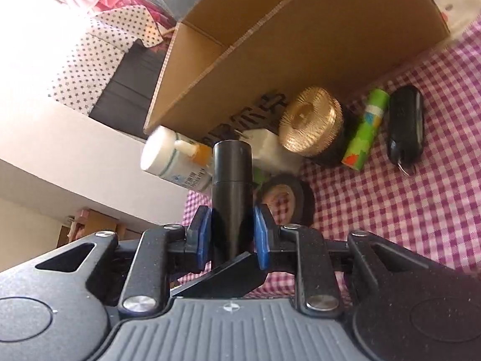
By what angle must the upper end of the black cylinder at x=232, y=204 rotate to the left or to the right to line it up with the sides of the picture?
turn it to the left by 1 degree
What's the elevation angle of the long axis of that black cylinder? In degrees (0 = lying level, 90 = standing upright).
7 degrees
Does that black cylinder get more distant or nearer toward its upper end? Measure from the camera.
more distant
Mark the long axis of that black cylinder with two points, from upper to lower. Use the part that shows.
x=233, y=140 and x=231, y=268
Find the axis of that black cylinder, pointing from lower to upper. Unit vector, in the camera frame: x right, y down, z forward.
(0.00, -0.95, 0.32)
